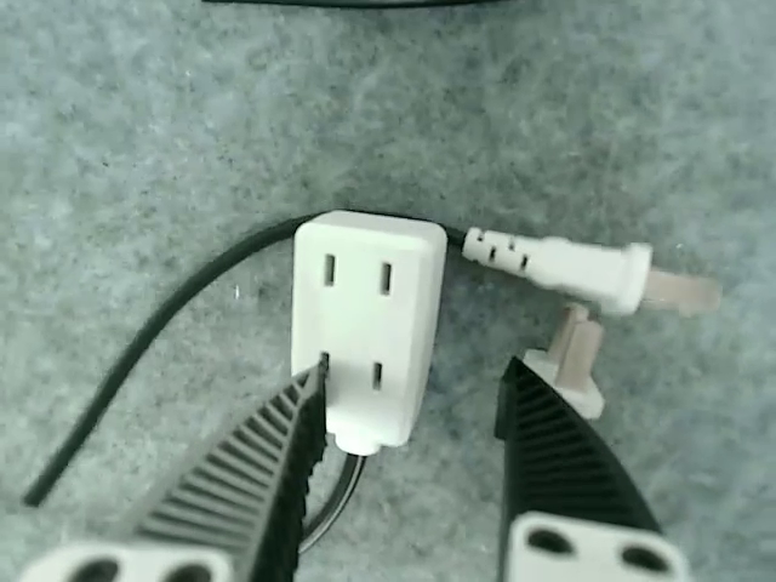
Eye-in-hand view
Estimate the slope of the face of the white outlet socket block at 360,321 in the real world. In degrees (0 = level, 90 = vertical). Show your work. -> Normal (right, down, forward): (-0.26, 0.23, -0.94)
Up: (-0.03, 0.16, -0.99)
Result: 14°
